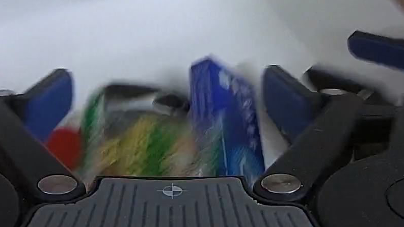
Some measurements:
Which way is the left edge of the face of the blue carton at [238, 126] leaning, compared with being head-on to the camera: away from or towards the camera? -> Towards the camera.
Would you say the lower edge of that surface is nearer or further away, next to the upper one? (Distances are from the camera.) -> Nearer.
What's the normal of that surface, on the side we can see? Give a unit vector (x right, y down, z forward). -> x=0.72, y=-0.35, z=-0.60
